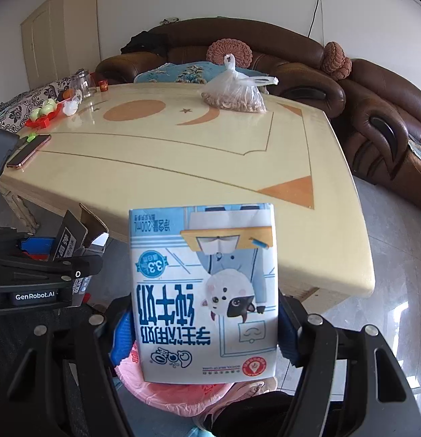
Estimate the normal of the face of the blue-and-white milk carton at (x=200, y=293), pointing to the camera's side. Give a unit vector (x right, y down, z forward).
x=0.01, y=-0.15, z=-0.99
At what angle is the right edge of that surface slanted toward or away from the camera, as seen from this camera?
toward by 2 degrees
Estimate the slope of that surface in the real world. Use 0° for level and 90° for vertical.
31 degrees
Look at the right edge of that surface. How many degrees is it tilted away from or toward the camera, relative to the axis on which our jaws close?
toward by 1 degree
